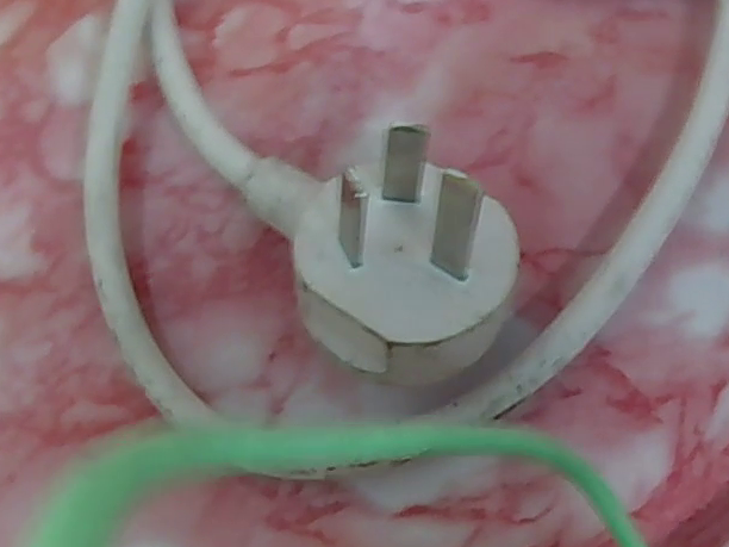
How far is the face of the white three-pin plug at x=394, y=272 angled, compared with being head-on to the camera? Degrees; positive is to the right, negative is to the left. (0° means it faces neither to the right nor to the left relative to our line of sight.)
3
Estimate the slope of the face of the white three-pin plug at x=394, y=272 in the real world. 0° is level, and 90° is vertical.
20 deg
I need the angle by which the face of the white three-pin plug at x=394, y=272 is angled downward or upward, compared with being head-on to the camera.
upward by 29 deg
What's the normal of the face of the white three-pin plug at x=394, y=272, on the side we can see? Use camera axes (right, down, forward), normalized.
x=0.02, y=-0.49, z=-0.87
